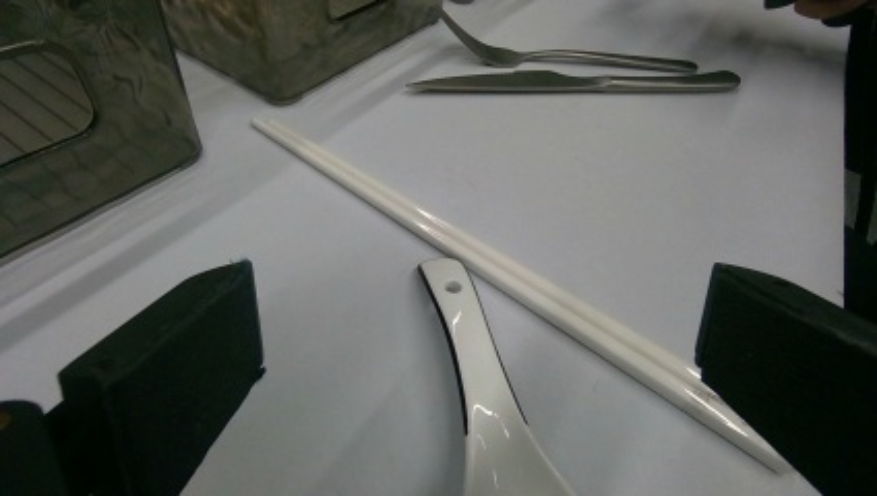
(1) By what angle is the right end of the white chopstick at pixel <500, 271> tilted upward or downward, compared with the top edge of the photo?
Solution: down by 32 deg
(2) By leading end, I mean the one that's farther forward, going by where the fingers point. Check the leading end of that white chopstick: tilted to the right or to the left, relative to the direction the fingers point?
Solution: left
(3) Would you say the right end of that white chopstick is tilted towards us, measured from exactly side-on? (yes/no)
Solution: yes
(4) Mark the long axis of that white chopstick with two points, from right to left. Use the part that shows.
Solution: <797, 457> and <255, 117>
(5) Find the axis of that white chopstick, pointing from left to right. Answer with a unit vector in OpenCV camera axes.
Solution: (0.81, 0.52, -0.27)
